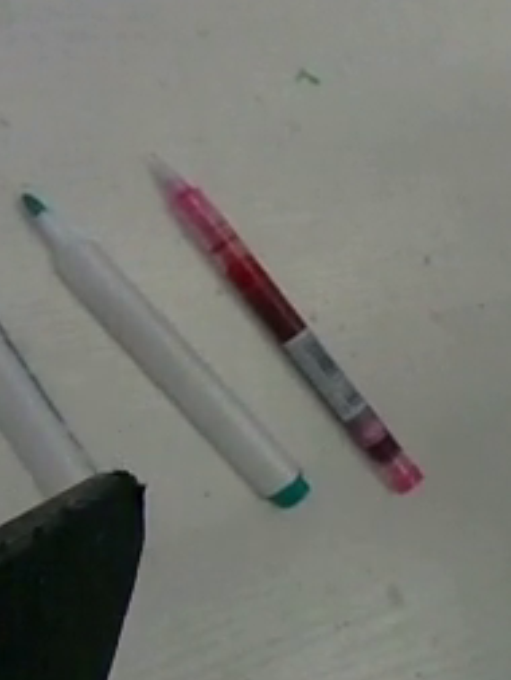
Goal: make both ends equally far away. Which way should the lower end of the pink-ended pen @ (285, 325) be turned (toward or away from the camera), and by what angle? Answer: Turn it 3 degrees toward the camera
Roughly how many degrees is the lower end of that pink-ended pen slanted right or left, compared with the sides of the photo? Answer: 38 degrees right
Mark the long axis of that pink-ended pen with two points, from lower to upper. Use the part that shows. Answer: (413, 488) and (153, 156)
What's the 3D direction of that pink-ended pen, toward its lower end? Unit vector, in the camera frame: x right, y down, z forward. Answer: (0.61, 0.79, 0.04)
